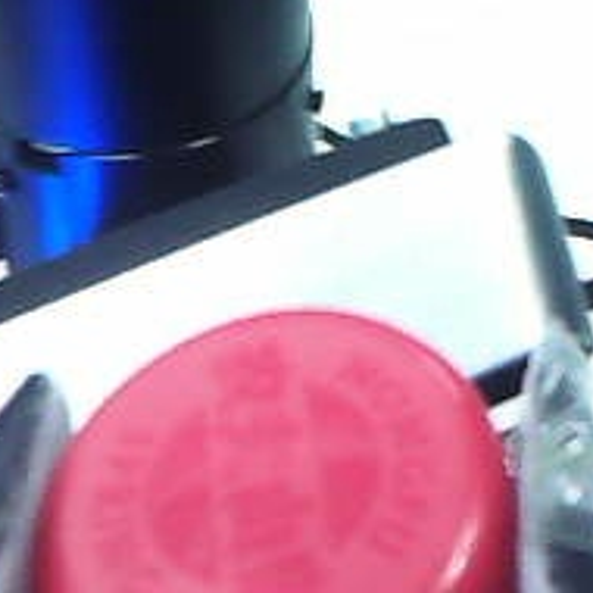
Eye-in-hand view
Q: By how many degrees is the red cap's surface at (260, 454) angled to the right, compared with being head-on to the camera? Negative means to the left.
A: -5
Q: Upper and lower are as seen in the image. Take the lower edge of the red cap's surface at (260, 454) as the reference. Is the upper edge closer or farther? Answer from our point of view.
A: Farther
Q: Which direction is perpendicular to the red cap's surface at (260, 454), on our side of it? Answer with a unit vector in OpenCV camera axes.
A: (-0.05, -0.65, -0.76)
